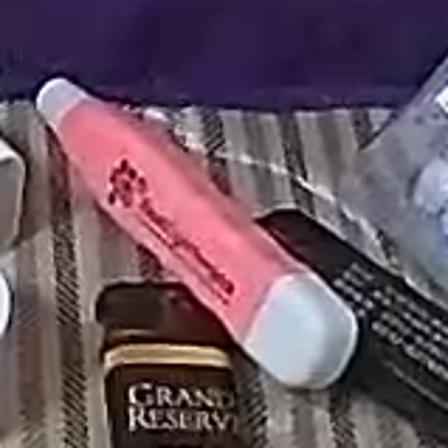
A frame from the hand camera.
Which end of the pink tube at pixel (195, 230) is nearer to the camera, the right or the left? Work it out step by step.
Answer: Ends: right (345, 372); left (43, 89)
Axis, left to right (right, down, forward): (0.59, 0.54, -0.60)
Result: the right end
